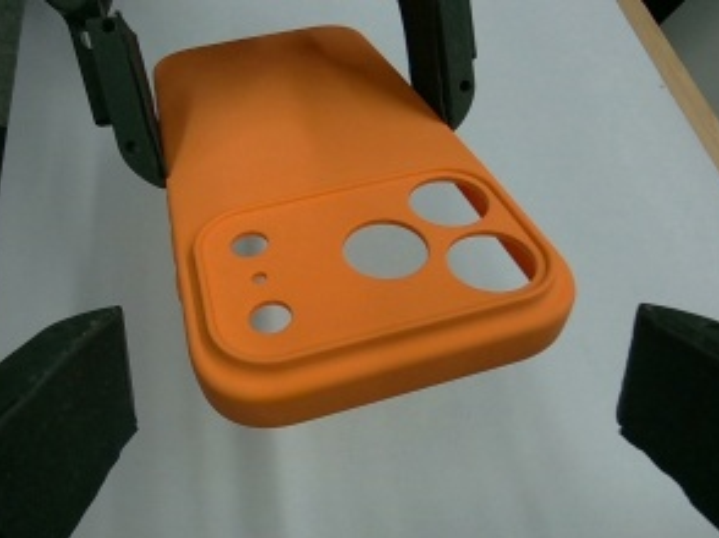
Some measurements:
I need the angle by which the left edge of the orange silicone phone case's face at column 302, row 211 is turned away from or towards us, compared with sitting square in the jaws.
4° away
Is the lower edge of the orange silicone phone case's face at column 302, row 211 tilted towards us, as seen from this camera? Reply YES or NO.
YES
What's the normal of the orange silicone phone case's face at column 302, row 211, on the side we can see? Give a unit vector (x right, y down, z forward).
x=-0.02, y=-0.72, z=-0.69
